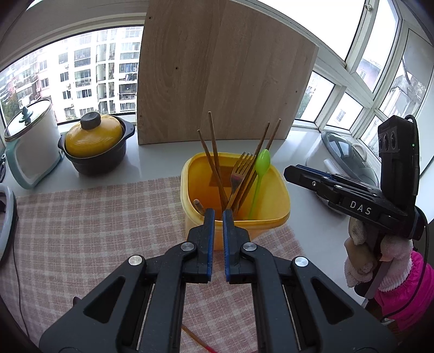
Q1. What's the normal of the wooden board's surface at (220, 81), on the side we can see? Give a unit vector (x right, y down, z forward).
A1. [0.38, 0.66, -0.64]

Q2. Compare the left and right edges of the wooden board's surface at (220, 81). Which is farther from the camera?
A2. Right.

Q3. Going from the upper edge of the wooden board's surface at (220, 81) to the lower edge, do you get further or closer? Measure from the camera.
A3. Further.

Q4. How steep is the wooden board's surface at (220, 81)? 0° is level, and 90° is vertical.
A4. 83 degrees.

